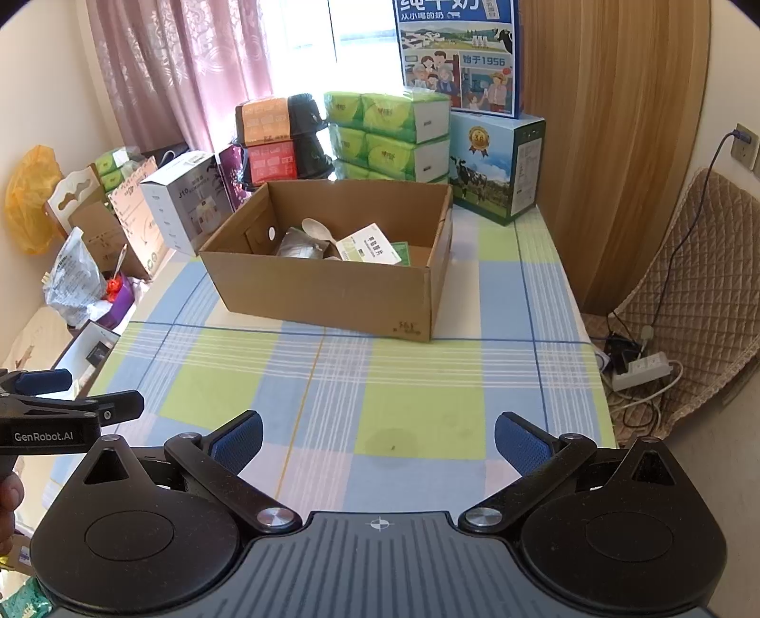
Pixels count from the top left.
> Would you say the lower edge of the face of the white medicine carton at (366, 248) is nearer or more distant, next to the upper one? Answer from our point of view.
Nearer
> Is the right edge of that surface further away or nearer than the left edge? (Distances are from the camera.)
Nearer
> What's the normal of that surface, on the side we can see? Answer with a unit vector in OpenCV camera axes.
(-0.34, -0.65, -0.68)
